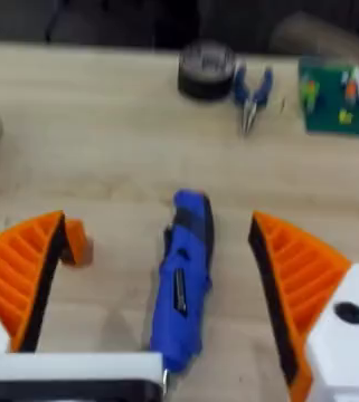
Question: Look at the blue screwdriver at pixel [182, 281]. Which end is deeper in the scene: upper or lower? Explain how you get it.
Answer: Ends: upper [194, 190]; lower [169, 379]
Axis, lower to upper (right, down, forward): x=0.13, y=-0.79, z=0.59
Result: upper

